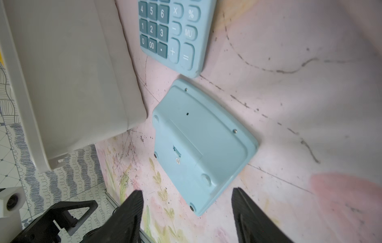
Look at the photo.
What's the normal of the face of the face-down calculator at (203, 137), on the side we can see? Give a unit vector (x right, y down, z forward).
(-0.41, -0.21, -0.89)
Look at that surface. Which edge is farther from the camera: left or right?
left
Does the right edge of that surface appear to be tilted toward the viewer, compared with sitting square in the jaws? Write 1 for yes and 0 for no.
1
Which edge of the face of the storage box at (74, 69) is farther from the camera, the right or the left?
right
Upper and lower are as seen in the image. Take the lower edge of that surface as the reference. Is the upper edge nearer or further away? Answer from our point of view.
further away
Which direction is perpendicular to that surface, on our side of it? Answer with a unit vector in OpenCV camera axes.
(0.80, -0.23, -0.56)
